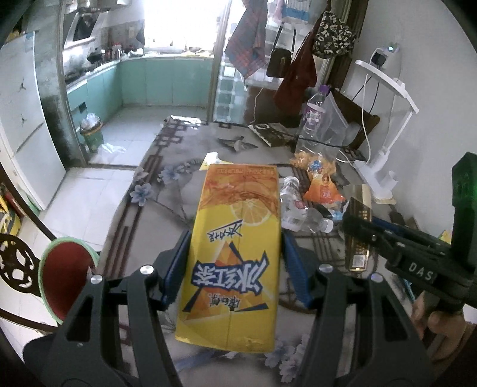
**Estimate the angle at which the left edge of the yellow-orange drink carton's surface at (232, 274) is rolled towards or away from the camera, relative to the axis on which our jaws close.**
3 degrees away from the camera.

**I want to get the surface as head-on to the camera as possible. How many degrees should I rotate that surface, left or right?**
Turn it 3 degrees right.

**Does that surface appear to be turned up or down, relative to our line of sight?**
Up.

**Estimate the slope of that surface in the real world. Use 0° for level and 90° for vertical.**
13 degrees.

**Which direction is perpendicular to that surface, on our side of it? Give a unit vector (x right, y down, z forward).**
x=-0.03, y=-0.59, z=-0.80

